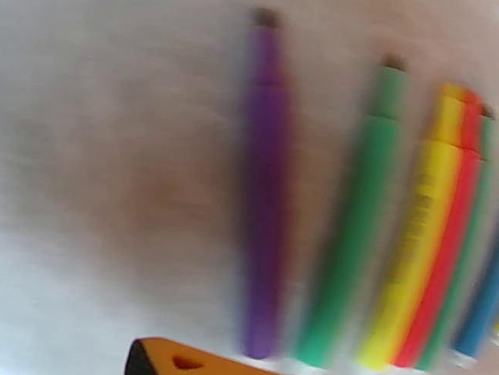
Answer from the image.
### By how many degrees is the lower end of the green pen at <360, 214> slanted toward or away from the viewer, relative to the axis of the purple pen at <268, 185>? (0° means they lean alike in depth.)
toward the viewer by 7°

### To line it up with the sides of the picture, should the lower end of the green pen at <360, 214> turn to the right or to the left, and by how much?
turn it to the right by 16°

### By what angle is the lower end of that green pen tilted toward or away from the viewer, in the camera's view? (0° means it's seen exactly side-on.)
toward the viewer by 4°

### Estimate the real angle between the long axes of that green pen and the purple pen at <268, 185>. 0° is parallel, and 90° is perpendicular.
17°

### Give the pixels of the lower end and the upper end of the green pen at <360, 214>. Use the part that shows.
<303, 363> and <392, 57>

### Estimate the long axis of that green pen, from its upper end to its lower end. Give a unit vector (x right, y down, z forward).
[-0.29, 0.96, -0.05]

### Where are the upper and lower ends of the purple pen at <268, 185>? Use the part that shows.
<262, 9> and <253, 358>

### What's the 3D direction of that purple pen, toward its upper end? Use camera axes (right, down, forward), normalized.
[0.01, -1.00, 0.00]

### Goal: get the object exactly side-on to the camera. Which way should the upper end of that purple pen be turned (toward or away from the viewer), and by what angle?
0°

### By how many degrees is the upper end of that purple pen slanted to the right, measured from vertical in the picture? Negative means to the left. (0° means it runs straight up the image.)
2

